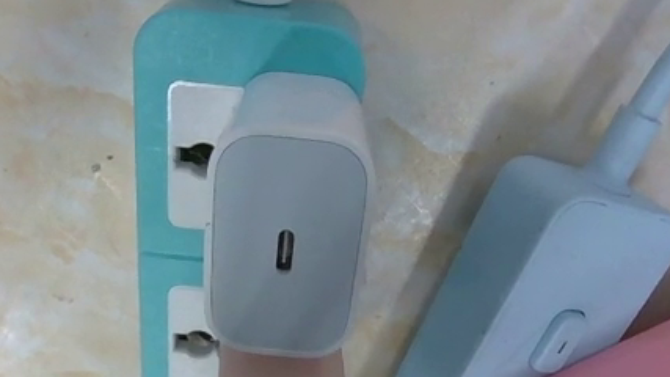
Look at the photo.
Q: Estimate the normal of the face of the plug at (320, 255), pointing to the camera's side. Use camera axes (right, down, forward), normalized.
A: (0.01, 0.34, -0.94)
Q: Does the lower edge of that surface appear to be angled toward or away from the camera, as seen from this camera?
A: Away from the camera.
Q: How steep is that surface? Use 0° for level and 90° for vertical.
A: 2 deg.
